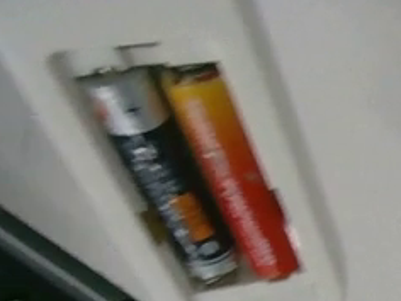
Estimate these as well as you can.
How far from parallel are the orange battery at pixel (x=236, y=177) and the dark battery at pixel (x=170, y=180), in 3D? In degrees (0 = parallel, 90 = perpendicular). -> 2°
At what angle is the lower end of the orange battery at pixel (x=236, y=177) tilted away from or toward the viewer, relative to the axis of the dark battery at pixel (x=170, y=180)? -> 1° toward
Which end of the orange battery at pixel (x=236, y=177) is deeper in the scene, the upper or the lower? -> lower
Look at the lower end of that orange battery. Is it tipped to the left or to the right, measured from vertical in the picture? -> right
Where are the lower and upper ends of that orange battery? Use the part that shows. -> (x=282, y=278) and (x=184, y=65)
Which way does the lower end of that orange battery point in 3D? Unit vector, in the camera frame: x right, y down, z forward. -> x=0.32, y=0.87, z=0.37
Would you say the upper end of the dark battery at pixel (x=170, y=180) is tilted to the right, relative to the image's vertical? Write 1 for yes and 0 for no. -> 0
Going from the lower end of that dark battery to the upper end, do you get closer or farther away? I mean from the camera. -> closer
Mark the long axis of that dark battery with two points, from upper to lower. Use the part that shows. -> (x=106, y=70) and (x=227, y=277)
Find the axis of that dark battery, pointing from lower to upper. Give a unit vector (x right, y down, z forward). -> x=-0.35, y=-0.85, z=-0.39
